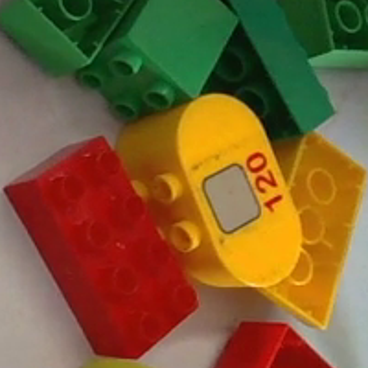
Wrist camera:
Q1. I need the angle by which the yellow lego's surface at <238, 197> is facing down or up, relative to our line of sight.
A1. up by 11°

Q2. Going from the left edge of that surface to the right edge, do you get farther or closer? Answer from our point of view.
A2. farther

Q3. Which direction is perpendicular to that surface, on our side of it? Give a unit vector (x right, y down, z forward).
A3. (0.67, -0.14, -0.73)

